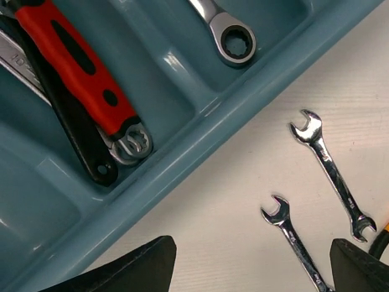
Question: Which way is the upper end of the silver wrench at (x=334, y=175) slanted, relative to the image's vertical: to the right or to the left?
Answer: Left.

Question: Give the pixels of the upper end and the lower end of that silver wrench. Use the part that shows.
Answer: (x=299, y=112) and (x=369, y=240)

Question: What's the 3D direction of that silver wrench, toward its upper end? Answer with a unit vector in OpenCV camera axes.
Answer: x=-0.54, y=-0.84, z=0.00

